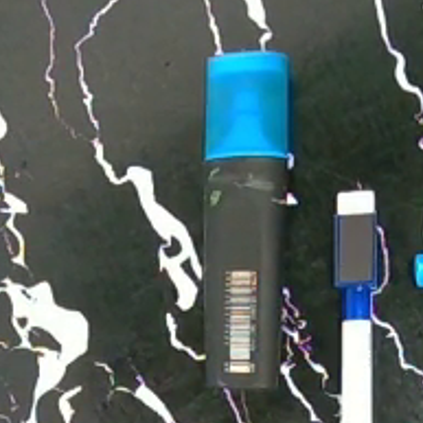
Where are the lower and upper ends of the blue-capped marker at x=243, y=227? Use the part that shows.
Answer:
x=239, y=386 and x=247, y=51
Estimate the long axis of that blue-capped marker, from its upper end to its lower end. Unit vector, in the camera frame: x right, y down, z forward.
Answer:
[-0.02, 0.99, -0.17]
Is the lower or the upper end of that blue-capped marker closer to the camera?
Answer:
lower
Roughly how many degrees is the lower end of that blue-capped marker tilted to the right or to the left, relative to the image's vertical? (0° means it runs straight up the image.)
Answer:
1° left
